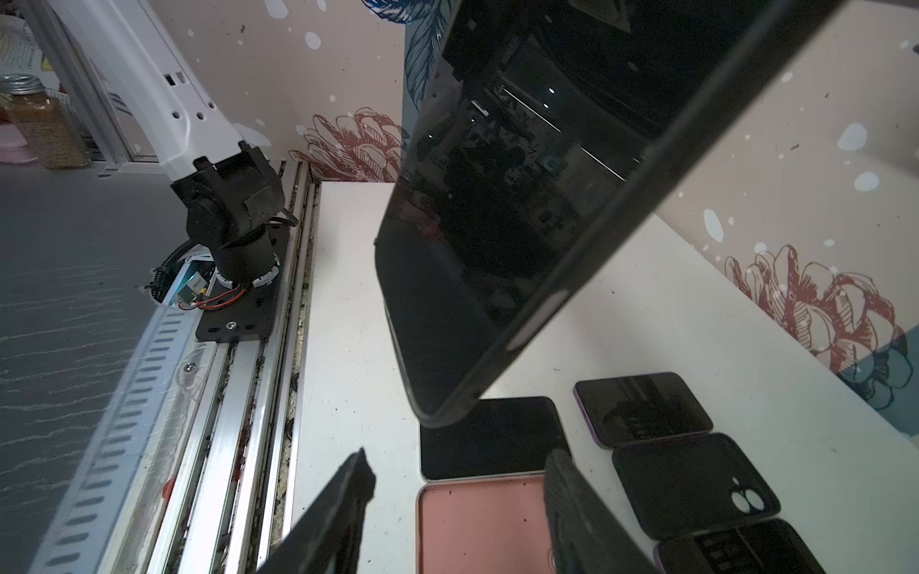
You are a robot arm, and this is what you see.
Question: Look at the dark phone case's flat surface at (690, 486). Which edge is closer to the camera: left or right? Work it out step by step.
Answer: Normal (right, down, forward): (0.15, -0.71, -0.69)
Result: left

